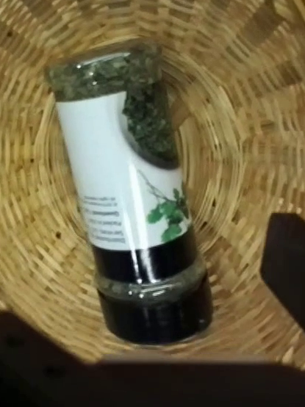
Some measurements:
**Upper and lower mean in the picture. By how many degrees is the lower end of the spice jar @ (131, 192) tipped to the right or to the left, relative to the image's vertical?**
to the right by 13 degrees

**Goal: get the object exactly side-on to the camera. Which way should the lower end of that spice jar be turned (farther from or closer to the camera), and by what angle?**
turn it closer to the camera by 18 degrees

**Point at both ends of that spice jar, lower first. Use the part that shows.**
(165, 343) and (98, 48)

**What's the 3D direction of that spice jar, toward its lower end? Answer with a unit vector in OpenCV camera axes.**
[0.19, 0.93, 0.31]

